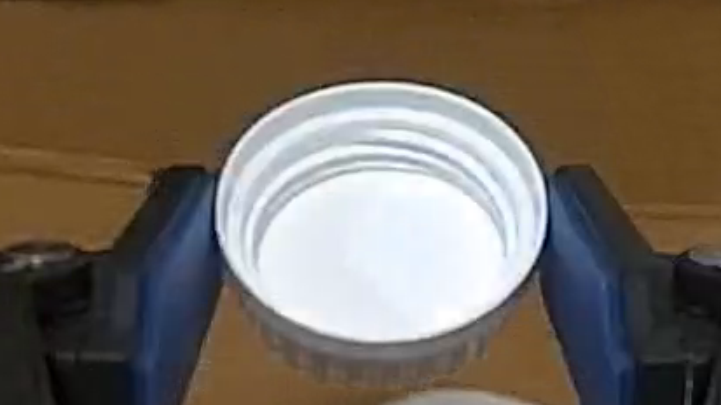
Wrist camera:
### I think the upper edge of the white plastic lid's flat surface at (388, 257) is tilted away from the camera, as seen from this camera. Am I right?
Yes.

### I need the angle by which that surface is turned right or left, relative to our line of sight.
2° right.

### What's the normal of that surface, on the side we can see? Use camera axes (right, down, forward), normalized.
[0.02, -0.60, -0.80]

